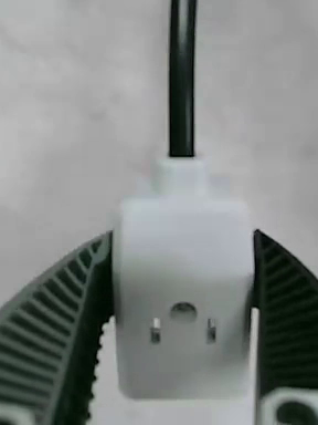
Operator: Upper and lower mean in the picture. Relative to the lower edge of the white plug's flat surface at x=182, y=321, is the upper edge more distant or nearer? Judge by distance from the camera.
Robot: Nearer.
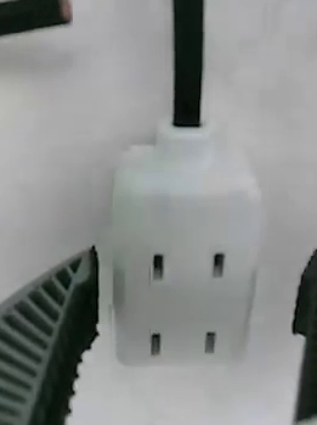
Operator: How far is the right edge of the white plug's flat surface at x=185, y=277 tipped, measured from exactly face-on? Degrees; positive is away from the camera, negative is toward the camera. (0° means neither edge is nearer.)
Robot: 6
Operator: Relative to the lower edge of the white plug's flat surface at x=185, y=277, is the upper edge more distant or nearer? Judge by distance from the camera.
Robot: Nearer.
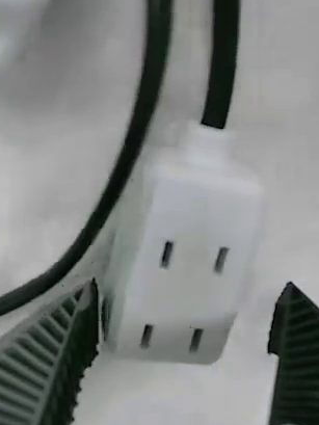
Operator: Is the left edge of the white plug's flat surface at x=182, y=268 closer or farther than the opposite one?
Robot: Closer.
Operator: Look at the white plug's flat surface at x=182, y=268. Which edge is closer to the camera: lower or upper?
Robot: Upper.
